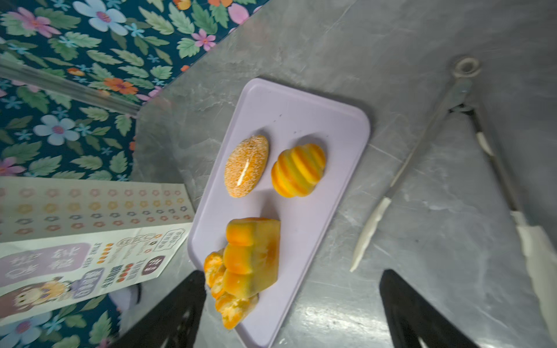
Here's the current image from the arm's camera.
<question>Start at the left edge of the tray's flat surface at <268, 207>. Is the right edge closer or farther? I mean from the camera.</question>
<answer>Closer</answer>
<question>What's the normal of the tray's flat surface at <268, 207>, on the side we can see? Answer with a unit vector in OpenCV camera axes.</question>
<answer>[-0.60, -0.11, -0.80]</answer>
